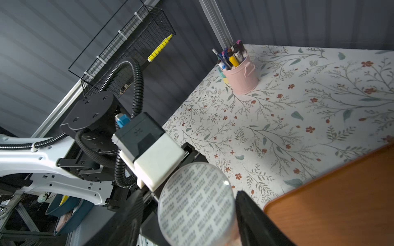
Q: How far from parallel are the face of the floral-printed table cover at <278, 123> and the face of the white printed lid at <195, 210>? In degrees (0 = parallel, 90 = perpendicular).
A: 31°
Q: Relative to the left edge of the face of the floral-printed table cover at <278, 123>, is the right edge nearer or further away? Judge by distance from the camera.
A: nearer
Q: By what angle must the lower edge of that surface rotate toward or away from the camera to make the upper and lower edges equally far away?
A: turn it away from the camera by 31°
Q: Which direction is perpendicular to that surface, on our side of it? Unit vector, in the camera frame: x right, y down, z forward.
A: (-0.57, -0.51, -0.64)
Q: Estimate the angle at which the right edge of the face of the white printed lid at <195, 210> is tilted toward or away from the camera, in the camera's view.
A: toward the camera by 4°
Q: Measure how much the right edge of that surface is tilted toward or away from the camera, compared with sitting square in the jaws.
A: toward the camera by 6°
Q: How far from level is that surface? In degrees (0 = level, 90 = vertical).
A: 31°
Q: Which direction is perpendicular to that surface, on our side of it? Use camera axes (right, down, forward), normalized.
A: (-0.07, -0.57, -0.82)
